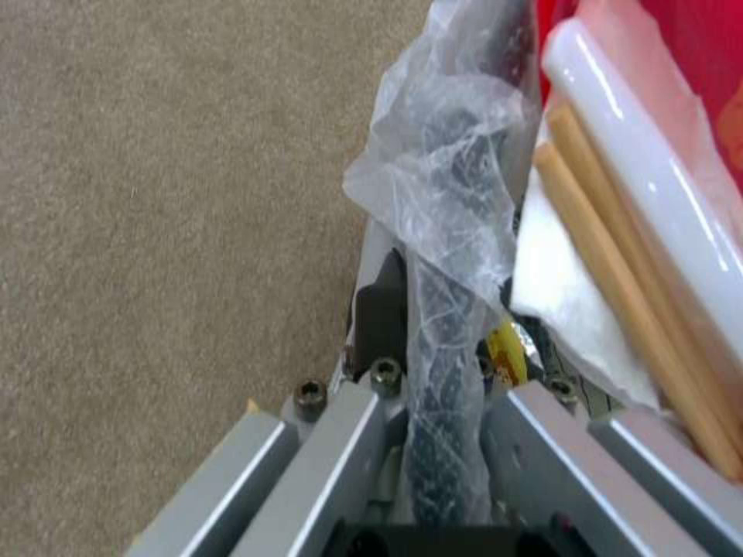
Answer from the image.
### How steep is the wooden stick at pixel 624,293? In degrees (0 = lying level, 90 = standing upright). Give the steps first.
Ends: upper 538,146; lower 734,481
Axis, lower to upper (right, down, forward): [-0.62, -0.79, 0.00]
Up: [0.30, -0.27, -0.92]
Result: 2 degrees

